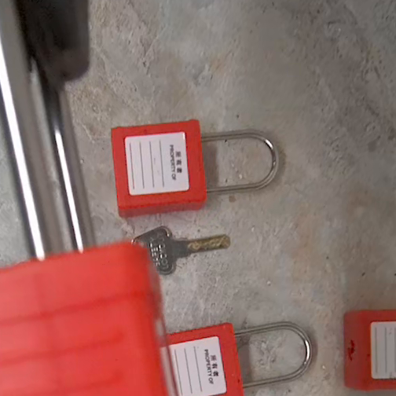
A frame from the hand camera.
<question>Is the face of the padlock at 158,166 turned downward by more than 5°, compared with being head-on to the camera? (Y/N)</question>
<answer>N</answer>
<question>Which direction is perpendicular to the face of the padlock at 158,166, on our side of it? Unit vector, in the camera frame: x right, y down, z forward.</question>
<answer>[0.12, -0.24, -0.96]</answer>
